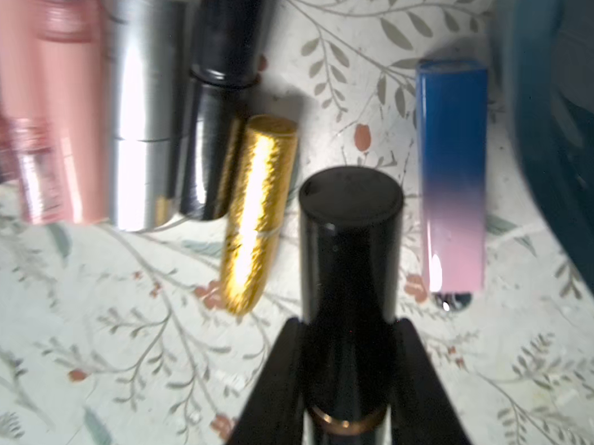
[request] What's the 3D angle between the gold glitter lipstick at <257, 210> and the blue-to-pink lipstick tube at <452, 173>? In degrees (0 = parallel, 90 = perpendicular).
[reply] 21°.
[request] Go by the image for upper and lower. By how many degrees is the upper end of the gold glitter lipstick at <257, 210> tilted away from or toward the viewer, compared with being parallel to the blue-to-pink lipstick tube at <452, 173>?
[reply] 6° toward.
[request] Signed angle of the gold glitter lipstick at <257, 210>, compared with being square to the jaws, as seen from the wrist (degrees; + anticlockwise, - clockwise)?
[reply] -15
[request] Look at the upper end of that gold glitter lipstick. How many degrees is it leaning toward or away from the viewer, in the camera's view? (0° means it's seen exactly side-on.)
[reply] 33° toward.
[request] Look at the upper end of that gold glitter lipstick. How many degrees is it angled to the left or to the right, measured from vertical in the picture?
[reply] 12° right.
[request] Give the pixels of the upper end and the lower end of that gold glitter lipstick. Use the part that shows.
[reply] <276, 116> and <235, 315>
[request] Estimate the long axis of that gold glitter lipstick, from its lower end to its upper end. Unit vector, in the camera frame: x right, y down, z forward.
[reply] [0.20, -0.82, -0.53]
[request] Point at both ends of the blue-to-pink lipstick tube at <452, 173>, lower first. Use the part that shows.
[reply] <455, 295> and <449, 59>
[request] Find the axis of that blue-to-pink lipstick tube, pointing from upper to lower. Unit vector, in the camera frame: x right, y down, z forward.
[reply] [0.16, 0.86, 0.48]
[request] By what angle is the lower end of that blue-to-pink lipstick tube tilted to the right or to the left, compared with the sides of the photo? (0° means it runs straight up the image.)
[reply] 1° right.
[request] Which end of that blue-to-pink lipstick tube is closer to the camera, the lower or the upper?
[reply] Upper.
